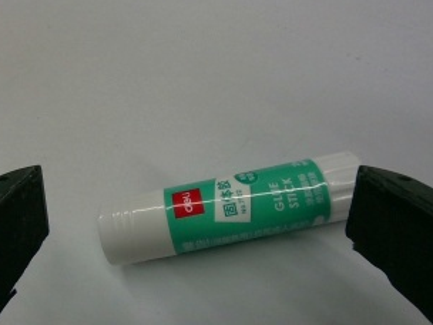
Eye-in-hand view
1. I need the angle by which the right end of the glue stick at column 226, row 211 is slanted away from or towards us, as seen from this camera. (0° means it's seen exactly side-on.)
away by 8°
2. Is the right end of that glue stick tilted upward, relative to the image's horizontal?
yep
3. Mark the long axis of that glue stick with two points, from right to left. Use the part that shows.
column 365, row 177 and column 100, row 241
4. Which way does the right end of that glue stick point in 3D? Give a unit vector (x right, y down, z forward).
x=0.96, y=-0.24, z=0.13
